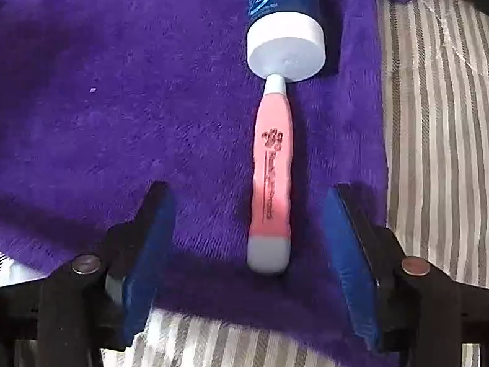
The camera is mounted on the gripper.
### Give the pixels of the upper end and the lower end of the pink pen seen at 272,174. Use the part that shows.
276,74 and 266,274

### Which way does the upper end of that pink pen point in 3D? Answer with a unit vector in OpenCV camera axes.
(0.07, -0.94, 0.32)

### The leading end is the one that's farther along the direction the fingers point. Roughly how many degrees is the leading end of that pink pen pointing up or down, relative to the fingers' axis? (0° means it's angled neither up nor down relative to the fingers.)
Up by 43 deg

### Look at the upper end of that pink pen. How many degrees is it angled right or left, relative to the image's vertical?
Right by 3 deg

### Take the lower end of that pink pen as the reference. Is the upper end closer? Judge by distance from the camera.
No

